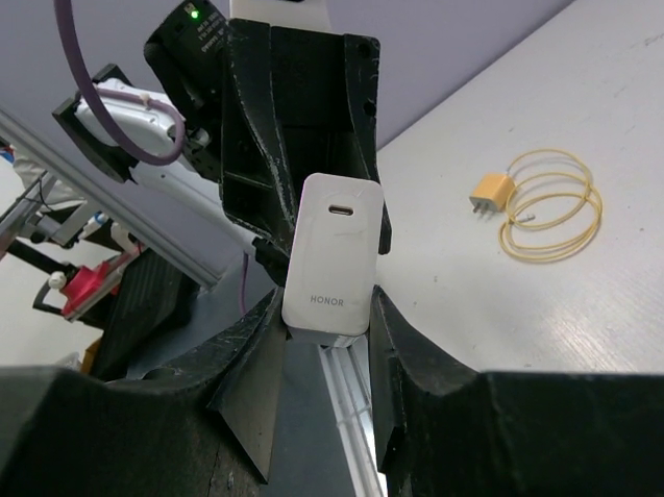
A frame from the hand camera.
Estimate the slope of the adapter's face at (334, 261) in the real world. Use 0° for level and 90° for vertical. 51°
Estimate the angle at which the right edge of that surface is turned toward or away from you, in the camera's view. away by 4°
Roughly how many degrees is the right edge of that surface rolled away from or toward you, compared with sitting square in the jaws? away by 6°
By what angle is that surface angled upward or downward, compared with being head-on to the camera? up by 11°
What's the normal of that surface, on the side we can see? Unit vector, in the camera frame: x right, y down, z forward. (0.06, -0.22, -0.97)
